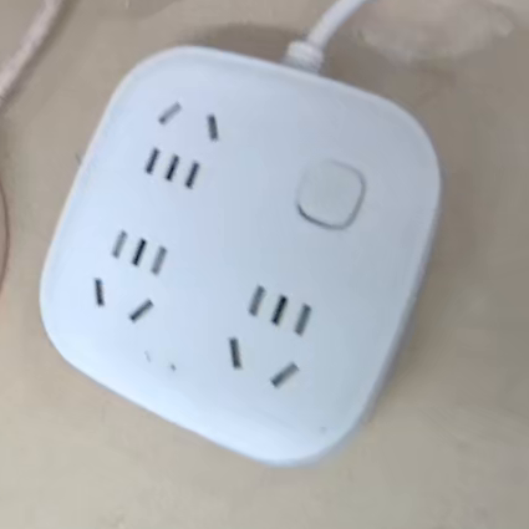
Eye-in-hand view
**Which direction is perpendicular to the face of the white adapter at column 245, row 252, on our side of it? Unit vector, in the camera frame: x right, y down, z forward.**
[-0.15, -0.20, -0.97]

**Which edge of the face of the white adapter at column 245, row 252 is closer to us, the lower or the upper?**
lower

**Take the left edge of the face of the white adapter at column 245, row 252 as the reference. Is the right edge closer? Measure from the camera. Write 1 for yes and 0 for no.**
1

